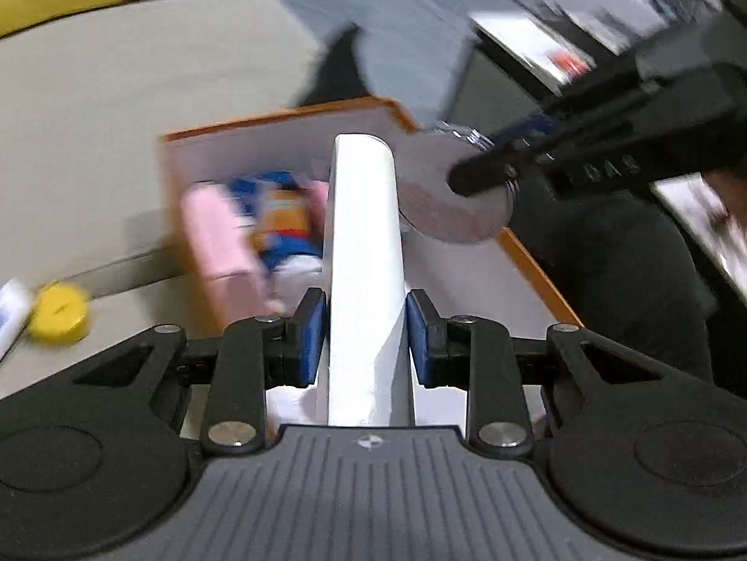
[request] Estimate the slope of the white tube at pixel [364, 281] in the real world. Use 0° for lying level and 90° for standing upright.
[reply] 1 degree
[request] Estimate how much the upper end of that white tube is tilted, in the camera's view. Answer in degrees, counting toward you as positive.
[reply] -34
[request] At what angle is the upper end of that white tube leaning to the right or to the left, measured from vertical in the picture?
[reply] 1 degree to the left
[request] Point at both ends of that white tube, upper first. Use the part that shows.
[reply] [361, 134] and [367, 427]
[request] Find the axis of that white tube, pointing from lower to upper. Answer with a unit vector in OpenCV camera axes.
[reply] x=-0.03, y=-0.86, z=0.51
